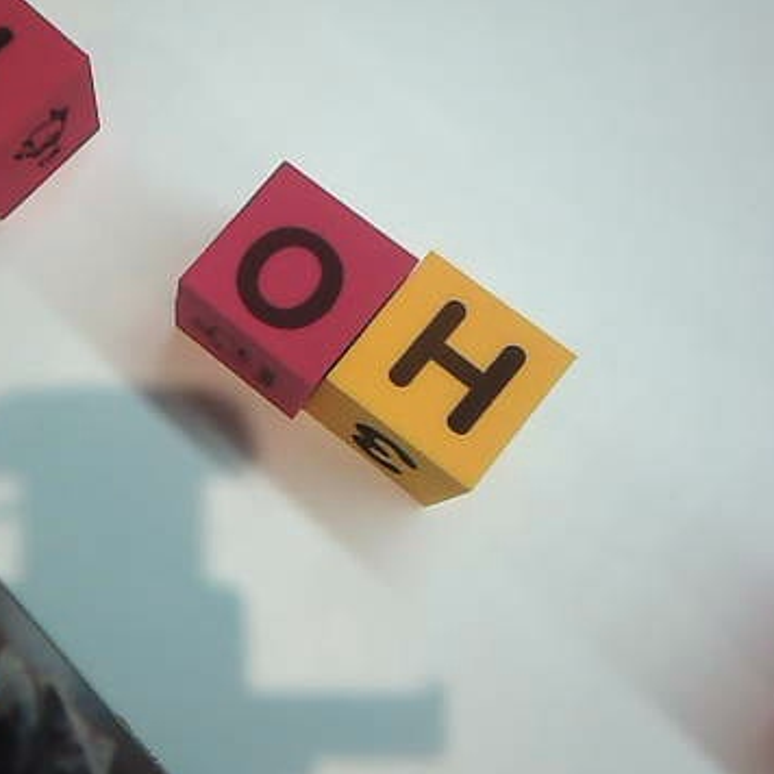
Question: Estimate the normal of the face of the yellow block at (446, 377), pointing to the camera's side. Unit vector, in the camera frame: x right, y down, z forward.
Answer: (0.20, -0.20, -0.96)

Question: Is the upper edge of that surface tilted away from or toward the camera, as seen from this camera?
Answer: away

